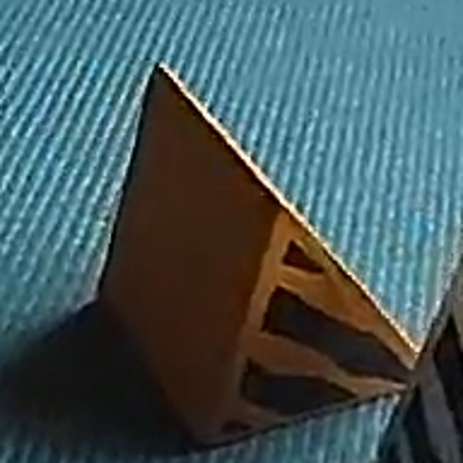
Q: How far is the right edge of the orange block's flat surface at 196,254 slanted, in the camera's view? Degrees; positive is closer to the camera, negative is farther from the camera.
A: 58
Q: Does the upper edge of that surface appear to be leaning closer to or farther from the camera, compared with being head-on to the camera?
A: Closer
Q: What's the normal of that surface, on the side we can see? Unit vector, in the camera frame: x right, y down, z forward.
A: [-0.82, 0.17, -0.54]
